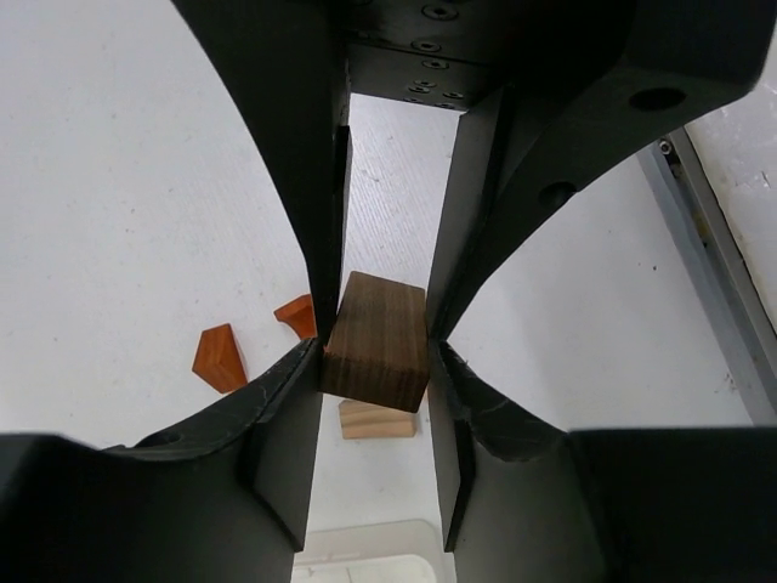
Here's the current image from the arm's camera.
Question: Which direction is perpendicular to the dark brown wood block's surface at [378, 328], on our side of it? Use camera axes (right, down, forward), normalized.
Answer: x=0.19, y=-0.88, z=-0.43

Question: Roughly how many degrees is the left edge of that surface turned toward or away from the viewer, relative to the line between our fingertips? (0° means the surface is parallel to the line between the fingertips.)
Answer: toward by 12 degrees

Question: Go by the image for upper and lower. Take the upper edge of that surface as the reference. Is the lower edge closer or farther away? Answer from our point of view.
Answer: closer

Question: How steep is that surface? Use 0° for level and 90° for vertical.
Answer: 72 degrees

